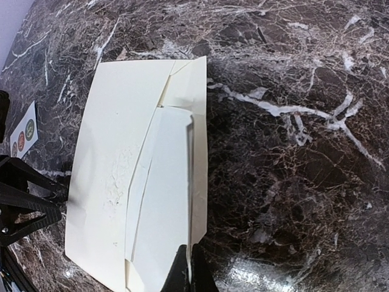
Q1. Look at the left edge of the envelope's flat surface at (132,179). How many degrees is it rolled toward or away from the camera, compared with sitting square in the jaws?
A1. away from the camera by 23°

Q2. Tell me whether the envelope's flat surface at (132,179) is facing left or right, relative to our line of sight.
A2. left

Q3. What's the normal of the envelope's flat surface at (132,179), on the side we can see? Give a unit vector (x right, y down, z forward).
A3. x=-0.38, y=-0.13, z=-0.91

